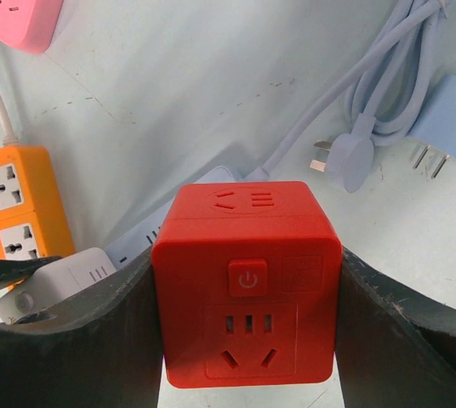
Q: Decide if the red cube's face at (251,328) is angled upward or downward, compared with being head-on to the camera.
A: downward
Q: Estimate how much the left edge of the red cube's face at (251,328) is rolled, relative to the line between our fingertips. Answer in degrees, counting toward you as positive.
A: 2
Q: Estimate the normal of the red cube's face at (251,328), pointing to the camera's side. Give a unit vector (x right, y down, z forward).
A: (-0.03, 0.28, -0.96)
